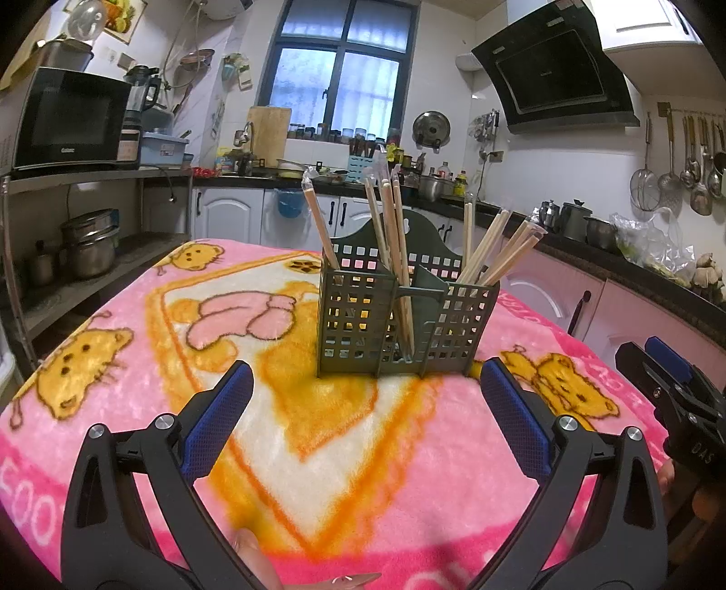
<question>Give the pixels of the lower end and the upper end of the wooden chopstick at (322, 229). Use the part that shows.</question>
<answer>(336, 271) and (308, 187)</answer>
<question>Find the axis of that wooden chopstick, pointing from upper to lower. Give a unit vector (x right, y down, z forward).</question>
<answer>[0.20, 0.71, 0.68]</answer>
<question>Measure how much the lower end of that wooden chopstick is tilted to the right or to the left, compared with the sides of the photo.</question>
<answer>19 degrees right</answer>
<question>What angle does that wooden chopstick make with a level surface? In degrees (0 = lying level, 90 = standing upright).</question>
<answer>60 degrees</answer>
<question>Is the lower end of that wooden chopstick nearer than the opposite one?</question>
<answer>no</answer>
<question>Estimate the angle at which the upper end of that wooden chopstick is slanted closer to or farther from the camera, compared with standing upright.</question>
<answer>20 degrees closer</answer>
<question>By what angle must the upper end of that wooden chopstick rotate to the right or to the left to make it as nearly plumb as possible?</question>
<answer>turn it 23 degrees right</answer>
